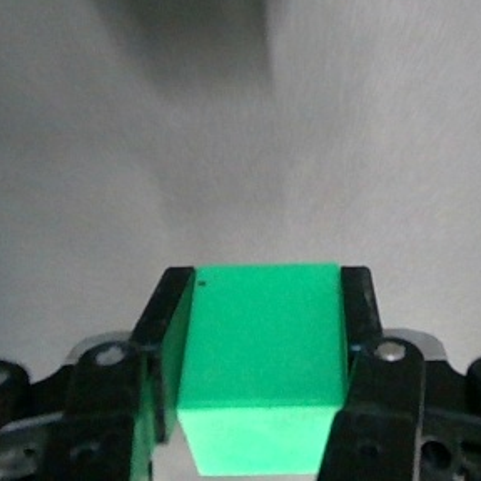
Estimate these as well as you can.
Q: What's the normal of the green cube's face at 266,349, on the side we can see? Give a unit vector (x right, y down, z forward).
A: (-0.10, -0.61, -0.79)
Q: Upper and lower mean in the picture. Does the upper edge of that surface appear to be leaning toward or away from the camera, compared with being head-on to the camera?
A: away from the camera
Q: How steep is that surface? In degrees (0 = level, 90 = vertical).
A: 89 deg
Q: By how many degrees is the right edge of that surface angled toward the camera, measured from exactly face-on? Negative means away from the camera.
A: 5
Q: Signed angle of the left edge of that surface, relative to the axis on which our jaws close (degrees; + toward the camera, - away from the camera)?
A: -1
